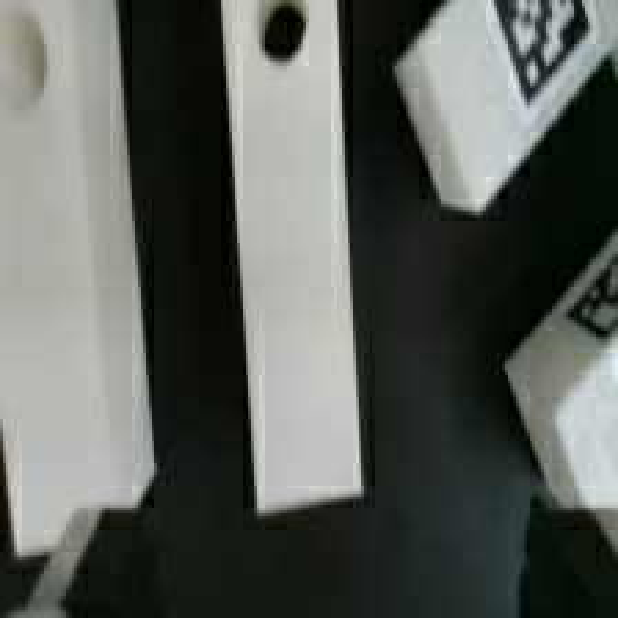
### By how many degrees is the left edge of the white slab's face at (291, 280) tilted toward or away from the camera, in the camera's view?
Away from the camera by 4°

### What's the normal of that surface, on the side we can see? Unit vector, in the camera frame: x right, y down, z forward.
(-0.02, 0.09, -1.00)

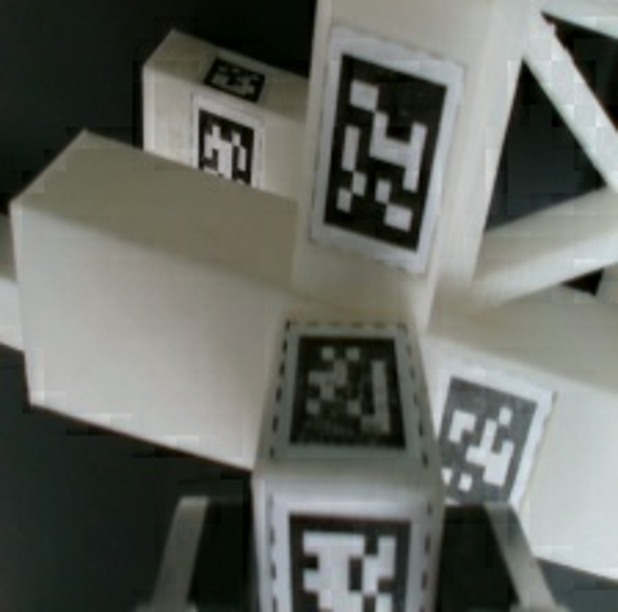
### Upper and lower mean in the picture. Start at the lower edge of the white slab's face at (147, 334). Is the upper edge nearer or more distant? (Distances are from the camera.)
Nearer

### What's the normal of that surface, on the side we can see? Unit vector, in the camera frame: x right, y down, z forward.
(-0.10, 0.45, -0.89)

